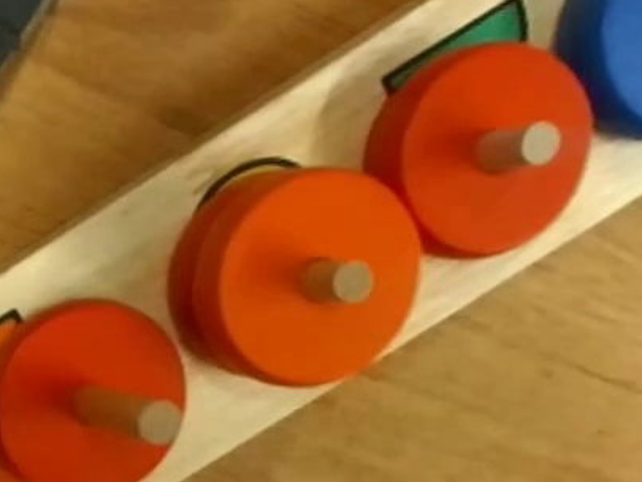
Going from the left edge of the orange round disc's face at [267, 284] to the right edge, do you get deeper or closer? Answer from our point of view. Deeper
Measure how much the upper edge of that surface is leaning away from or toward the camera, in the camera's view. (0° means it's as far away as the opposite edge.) 7 degrees toward the camera
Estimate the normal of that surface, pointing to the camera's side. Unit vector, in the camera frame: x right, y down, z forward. x=0.45, y=0.08, z=-0.89
